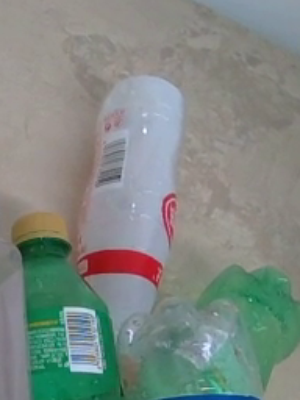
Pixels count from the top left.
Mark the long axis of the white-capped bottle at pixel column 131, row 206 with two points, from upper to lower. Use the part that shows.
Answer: column 152, row 77 and column 110, row 329
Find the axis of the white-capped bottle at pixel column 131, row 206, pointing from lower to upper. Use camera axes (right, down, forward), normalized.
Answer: (0.11, -0.85, 0.52)
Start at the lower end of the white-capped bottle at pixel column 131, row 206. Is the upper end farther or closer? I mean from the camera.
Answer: Farther
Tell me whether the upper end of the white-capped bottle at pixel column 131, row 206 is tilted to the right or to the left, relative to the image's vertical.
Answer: To the right
